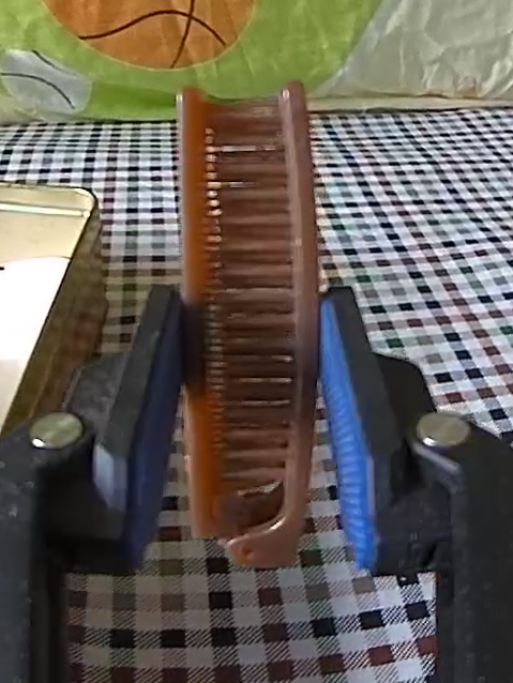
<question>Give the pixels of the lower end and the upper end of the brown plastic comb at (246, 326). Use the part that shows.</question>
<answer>(252, 565) and (241, 84)</answer>
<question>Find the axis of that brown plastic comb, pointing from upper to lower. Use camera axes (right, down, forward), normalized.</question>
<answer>x=0.02, y=0.98, z=0.22</answer>
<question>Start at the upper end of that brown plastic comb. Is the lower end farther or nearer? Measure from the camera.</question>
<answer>Farther.</answer>
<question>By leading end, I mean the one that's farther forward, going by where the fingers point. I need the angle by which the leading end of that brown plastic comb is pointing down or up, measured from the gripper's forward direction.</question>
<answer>70° up.</answer>
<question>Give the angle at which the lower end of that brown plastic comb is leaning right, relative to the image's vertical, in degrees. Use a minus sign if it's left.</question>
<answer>1</answer>
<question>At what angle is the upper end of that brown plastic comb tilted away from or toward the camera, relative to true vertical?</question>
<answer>28° away.</answer>
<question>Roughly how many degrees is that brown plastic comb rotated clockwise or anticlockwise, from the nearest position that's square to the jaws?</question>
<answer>2° anticlockwise.</answer>
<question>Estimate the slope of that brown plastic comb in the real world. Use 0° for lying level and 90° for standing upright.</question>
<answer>61°.</answer>
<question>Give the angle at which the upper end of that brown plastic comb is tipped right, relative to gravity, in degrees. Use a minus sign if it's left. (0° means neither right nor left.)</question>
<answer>-6</answer>
